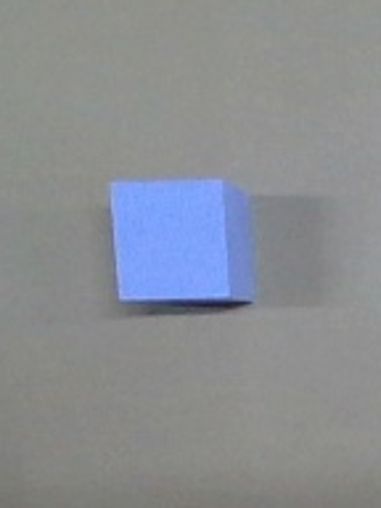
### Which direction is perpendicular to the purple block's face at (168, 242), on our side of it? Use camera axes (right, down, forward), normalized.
(-0.27, 0.03, -0.96)

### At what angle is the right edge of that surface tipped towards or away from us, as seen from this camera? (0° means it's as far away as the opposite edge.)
towards by 17 degrees

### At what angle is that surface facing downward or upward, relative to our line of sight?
down by 1 degree

